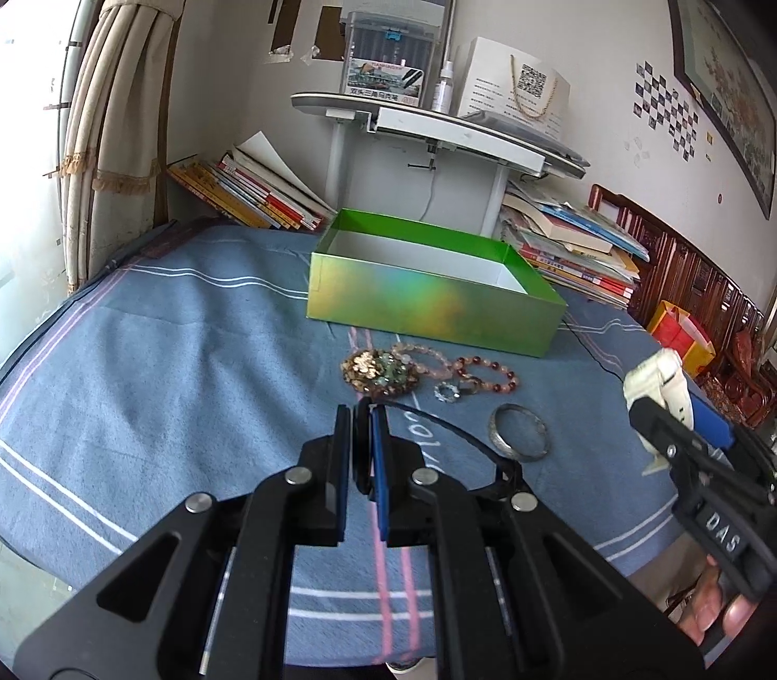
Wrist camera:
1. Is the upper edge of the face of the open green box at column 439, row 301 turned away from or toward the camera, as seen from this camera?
toward
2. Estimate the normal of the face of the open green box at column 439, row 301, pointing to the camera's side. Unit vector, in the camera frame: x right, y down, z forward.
x=-0.01, y=0.59, z=-0.81
